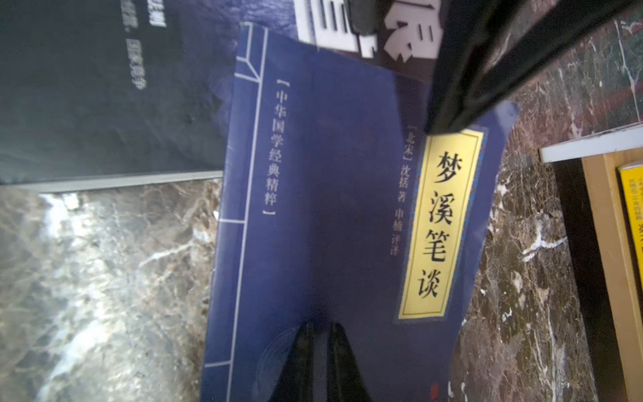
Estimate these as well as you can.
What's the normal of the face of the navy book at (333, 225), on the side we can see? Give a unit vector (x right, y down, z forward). x=0.33, y=0.04, z=-0.94
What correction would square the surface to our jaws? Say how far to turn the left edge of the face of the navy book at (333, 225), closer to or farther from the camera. turn it 18° farther from the camera
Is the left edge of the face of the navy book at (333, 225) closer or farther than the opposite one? closer
